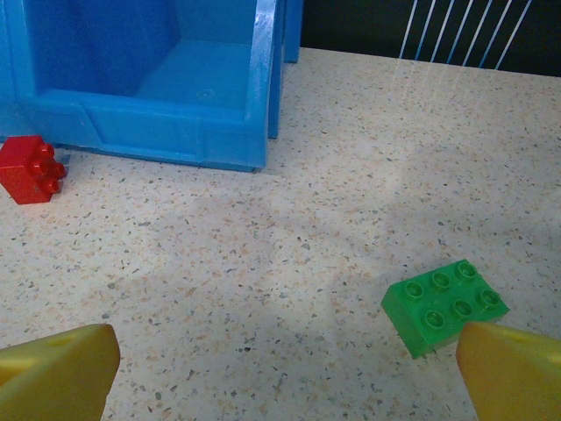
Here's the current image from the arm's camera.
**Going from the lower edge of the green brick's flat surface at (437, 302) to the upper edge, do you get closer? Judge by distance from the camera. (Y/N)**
N

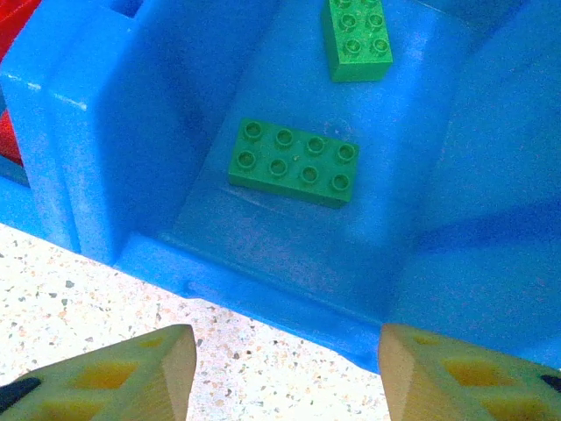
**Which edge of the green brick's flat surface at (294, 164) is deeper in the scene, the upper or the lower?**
upper

